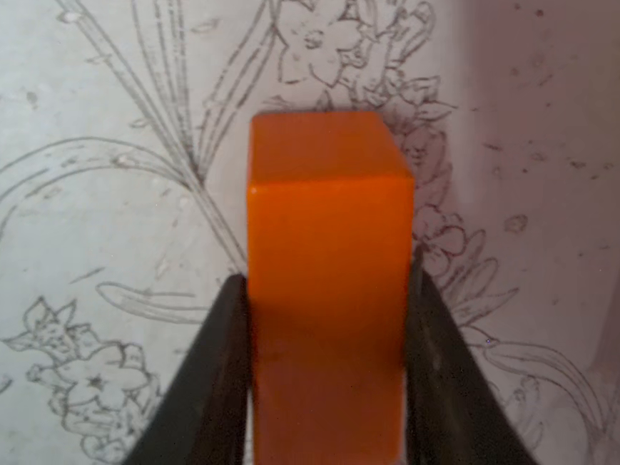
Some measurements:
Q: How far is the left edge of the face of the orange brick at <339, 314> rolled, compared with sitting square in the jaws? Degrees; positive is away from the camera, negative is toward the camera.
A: -11
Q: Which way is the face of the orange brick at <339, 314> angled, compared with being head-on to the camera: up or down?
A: down
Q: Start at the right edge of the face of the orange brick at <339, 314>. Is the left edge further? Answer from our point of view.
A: no
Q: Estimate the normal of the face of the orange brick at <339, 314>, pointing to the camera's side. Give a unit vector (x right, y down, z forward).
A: [0.15, 0.54, -0.83]
